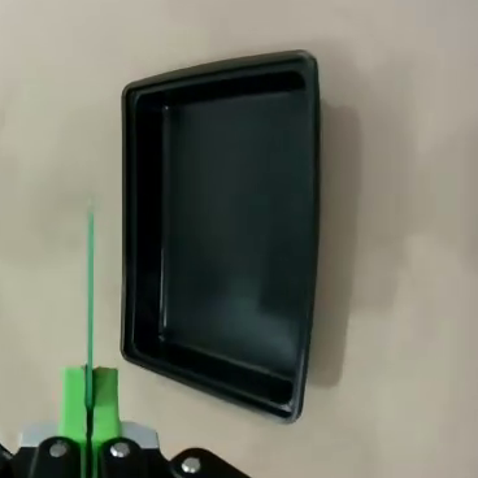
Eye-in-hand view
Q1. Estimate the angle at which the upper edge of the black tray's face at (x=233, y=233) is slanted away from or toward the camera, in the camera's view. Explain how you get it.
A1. Normal (right, down, forward): (-0.54, 0.05, -0.84)
Result: Toward by 3 deg

